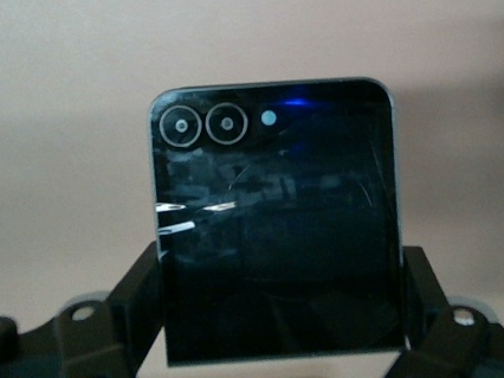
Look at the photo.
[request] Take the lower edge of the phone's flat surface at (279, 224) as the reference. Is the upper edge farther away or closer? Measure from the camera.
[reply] Closer.
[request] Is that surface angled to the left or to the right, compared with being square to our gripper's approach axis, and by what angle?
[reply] 1 degree to the right.
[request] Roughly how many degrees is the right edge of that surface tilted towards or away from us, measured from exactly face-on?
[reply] 4 degrees towards us.
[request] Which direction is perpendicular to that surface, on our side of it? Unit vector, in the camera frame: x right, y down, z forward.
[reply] [-0.12, 0.22, -0.97]
